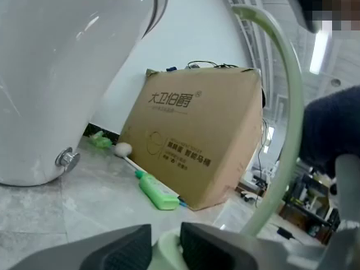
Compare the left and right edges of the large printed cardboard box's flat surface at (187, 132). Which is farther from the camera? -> the left edge
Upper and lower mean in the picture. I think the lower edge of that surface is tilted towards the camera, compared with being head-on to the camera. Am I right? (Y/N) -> Y
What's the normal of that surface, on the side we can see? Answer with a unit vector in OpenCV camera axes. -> [-0.53, -0.35, -0.77]
